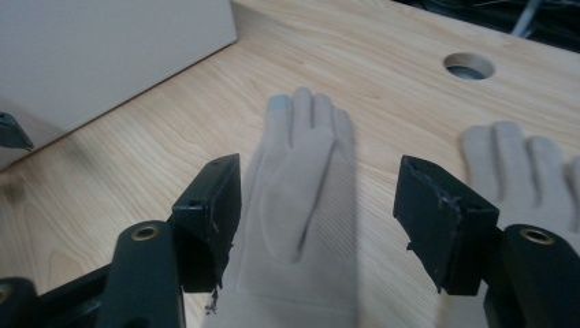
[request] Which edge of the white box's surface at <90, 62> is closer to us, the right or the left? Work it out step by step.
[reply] Normal (right, down, forward): (0.71, 0.52, -0.47)
Result: the left edge
